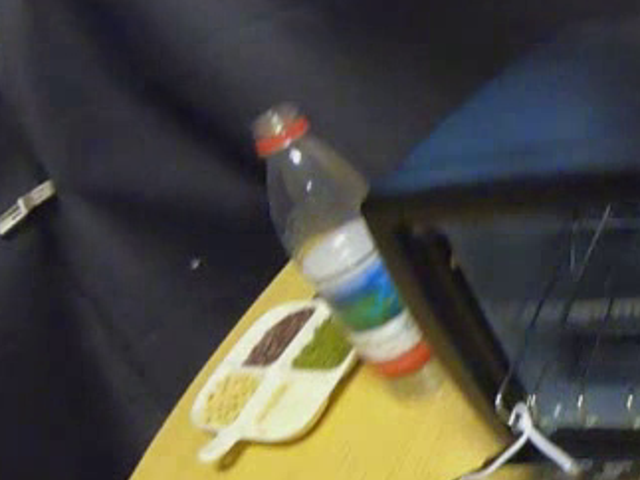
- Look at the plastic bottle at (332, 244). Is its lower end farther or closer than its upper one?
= farther
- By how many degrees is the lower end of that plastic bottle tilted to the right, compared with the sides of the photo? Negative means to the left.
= 27
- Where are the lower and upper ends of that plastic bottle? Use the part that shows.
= (408, 375) and (273, 107)
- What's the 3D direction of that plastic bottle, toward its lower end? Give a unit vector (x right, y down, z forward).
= x=0.43, y=0.87, z=0.23
